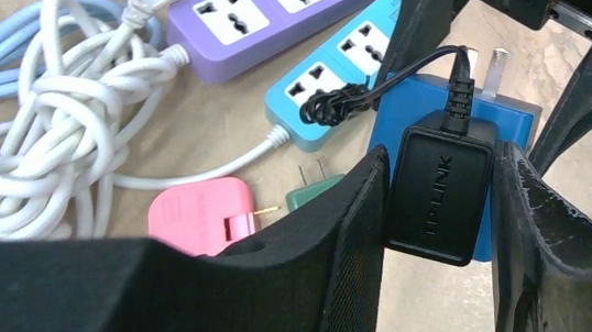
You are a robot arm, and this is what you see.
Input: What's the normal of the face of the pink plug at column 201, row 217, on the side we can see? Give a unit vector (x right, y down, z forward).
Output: (0.01, -0.22, -0.98)
